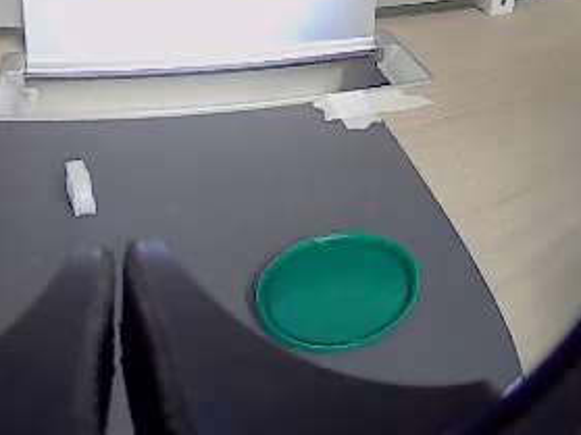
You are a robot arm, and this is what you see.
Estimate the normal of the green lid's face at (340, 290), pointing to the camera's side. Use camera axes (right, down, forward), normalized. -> [0.11, -0.71, -0.69]
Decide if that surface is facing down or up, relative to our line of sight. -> up
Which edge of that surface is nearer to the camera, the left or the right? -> left
